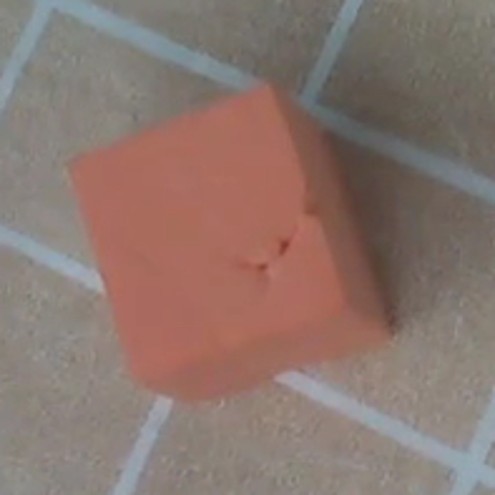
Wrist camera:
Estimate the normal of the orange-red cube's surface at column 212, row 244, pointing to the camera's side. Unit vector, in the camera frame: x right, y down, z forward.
x=-0.26, y=-0.14, z=-0.96
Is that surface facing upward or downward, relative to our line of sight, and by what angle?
upward by 8°
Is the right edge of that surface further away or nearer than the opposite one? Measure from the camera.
nearer
